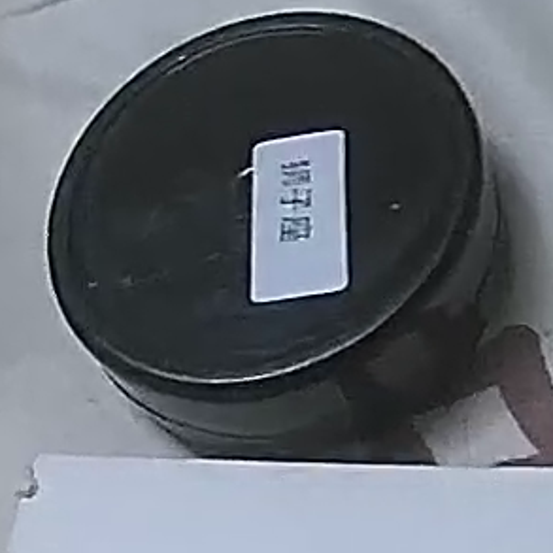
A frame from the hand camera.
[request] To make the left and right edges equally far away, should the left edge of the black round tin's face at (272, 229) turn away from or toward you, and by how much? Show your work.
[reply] Normal (right, down, forward): x=-0.30, y=-0.49, z=-0.81
Result: turn it toward me by 21 degrees
